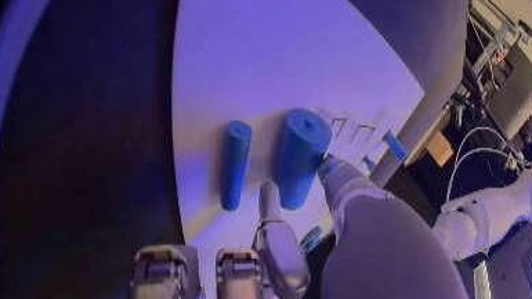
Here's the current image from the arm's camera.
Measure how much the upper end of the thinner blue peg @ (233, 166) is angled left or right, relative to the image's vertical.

9° right.

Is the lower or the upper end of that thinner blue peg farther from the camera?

Lower.

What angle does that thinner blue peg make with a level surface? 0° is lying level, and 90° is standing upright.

0°.

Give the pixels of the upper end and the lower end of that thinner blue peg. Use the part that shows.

(241, 121) and (227, 211)

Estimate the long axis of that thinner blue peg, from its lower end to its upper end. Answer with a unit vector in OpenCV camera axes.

(0.27, -0.80, -0.53)

